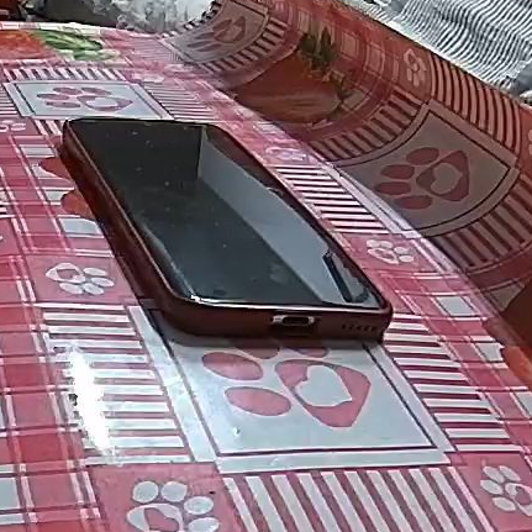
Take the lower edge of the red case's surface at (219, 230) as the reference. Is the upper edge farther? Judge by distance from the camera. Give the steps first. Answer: Normal (right, down, forward): x=0.24, y=-0.86, z=-0.45
Result: yes
